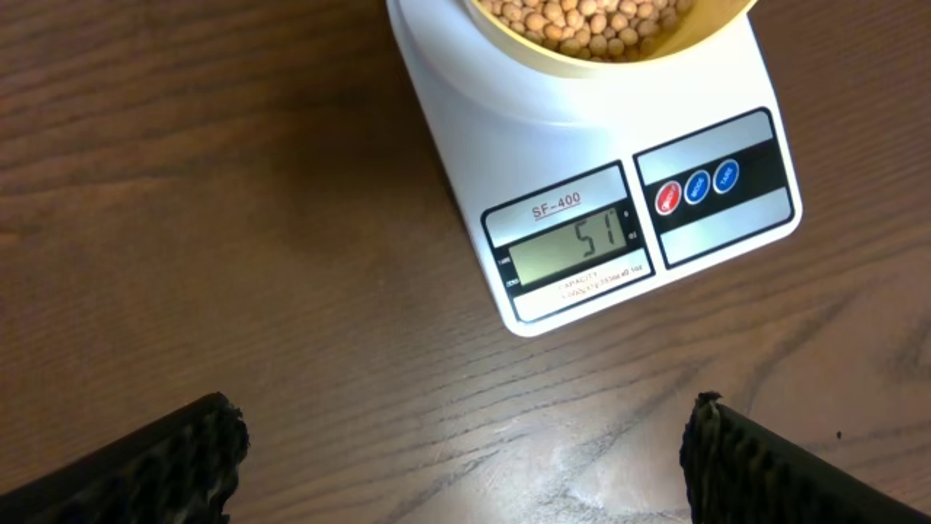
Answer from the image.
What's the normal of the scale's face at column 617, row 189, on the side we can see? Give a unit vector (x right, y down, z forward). (0.08, 0.12, -0.99)
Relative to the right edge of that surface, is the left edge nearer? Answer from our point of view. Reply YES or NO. YES
